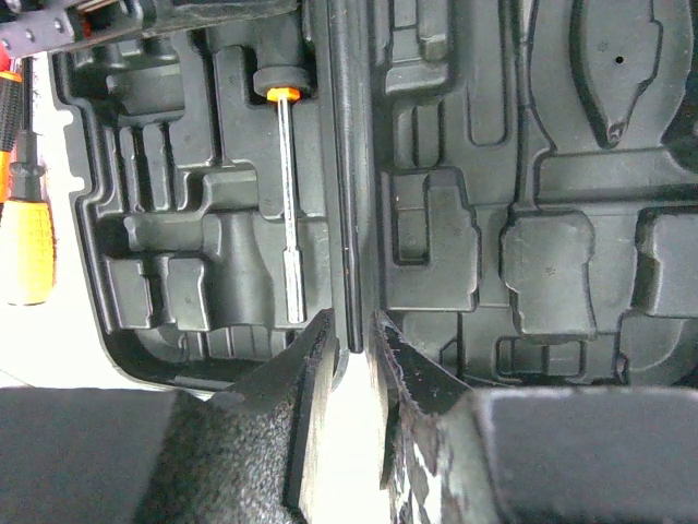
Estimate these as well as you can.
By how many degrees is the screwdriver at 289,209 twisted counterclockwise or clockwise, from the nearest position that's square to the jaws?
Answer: 2 degrees counterclockwise
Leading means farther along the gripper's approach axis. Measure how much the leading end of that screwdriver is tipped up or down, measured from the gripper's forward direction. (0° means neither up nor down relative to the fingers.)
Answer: 50 degrees up
